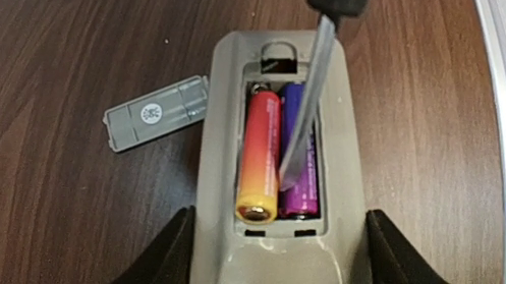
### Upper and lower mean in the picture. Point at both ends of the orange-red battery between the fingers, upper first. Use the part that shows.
<264, 86> and <255, 223>

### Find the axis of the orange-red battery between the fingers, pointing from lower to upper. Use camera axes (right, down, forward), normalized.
(0.07, -0.79, 0.61)

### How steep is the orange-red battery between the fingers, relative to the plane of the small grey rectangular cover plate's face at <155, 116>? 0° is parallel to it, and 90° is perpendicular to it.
20 degrees

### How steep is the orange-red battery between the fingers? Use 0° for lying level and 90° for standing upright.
21 degrees

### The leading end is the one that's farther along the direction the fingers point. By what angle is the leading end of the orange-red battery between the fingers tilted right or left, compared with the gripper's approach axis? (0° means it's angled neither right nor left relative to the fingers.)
0 degrees

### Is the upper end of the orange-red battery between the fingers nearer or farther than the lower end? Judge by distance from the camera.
farther

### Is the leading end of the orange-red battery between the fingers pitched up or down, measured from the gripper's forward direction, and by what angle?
12 degrees up

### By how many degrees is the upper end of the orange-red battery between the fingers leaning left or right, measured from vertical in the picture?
4 degrees right

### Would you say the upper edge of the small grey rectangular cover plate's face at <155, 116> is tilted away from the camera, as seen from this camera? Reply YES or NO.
YES

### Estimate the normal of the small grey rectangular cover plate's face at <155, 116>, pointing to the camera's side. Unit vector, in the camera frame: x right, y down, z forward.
(-0.05, -0.31, -0.95)

